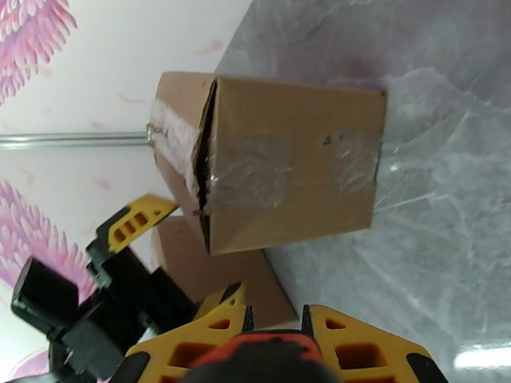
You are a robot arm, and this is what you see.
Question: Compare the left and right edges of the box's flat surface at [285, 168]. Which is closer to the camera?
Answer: Left.

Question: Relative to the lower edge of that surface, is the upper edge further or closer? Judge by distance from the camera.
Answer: Closer.

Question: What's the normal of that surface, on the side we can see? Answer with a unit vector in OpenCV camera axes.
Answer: x=0.44, y=0.31, z=-0.84

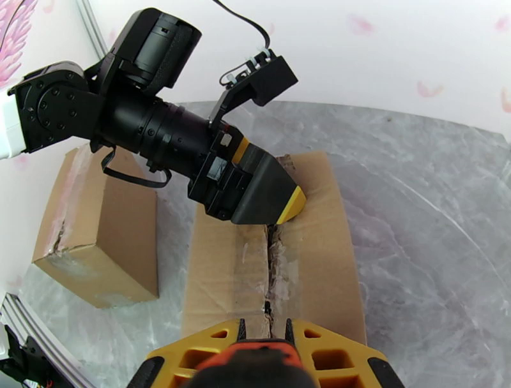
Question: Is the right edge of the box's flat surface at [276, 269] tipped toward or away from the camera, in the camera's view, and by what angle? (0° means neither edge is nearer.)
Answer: Toward by 7 degrees.

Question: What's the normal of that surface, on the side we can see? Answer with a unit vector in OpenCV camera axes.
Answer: x=-0.17, y=-0.65, z=-0.74

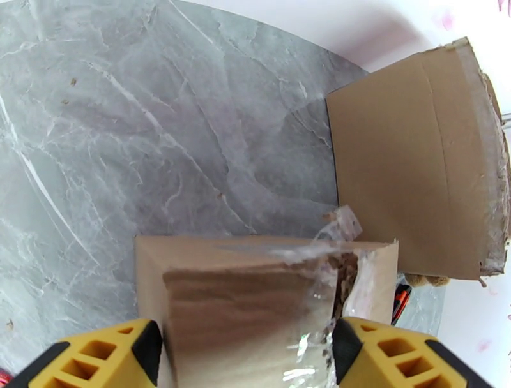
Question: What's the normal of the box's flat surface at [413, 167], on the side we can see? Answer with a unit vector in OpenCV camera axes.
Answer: x=-0.88, y=0.06, z=-0.47

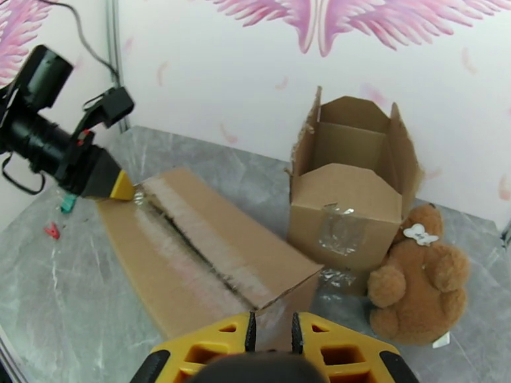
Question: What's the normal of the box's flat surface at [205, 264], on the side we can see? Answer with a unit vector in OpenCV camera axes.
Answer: x=-0.04, y=-0.79, z=-0.61

